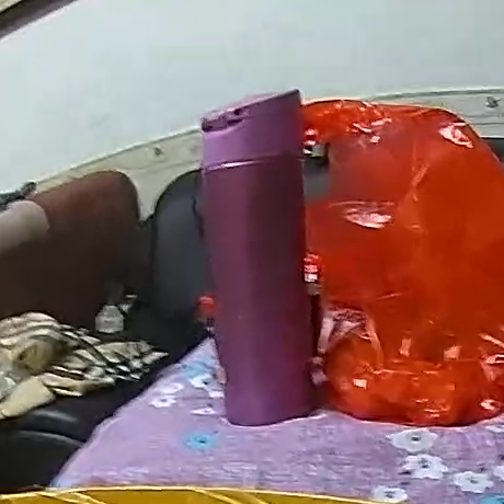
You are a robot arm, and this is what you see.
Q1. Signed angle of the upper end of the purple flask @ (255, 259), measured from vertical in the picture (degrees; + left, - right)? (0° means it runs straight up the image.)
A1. 7

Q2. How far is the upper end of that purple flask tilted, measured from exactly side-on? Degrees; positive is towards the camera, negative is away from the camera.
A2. 5

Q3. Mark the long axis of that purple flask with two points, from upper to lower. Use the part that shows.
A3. (239, 98) and (278, 423)

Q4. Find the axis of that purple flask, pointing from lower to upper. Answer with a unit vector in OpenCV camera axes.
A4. (-0.15, -0.99, -0.07)

